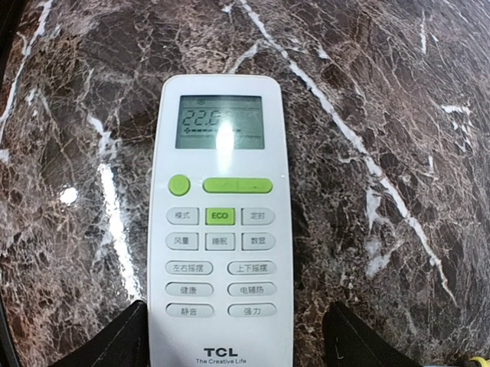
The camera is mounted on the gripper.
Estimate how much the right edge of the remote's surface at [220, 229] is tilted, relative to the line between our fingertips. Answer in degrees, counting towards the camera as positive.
-4
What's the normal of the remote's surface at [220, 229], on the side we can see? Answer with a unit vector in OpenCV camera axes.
(0.09, -0.29, -0.95)
